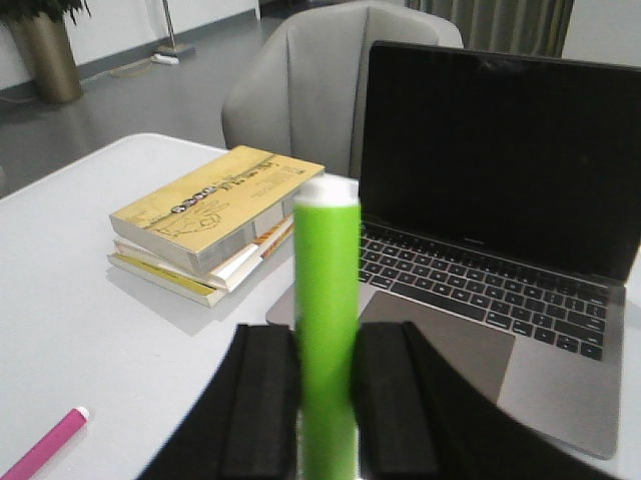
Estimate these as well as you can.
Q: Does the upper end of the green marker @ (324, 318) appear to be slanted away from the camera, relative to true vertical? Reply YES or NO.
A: YES
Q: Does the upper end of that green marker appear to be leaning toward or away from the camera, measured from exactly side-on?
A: toward the camera
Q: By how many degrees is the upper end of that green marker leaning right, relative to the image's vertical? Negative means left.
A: -1
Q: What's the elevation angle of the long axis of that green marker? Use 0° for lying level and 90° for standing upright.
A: 68 degrees
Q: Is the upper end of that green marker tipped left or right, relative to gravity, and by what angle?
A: 3 degrees right
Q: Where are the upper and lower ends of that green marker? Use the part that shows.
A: (321, 175) and (328, 479)
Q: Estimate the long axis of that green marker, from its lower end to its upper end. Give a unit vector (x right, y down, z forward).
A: [-0.02, -0.97, -0.26]
